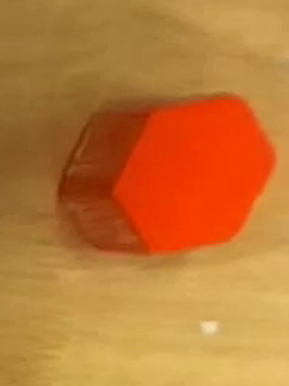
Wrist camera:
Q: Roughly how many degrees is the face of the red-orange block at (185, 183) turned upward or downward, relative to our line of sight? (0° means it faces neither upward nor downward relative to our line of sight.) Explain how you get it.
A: Normal (right, down, forward): x=0.43, y=0.14, z=-0.89
Result: 9 degrees down
